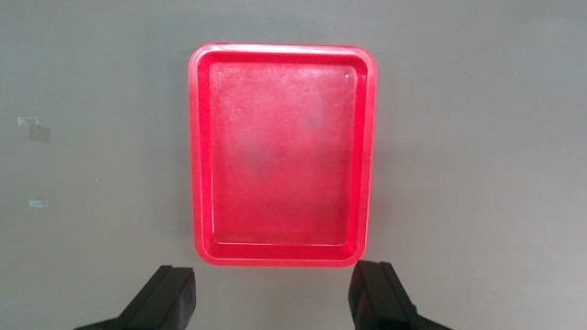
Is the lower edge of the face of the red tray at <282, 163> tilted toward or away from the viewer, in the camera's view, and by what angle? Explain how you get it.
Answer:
Normal (right, down, forward): (0.00, 0.21, -0.98)
Result: Away by 12 degrees.
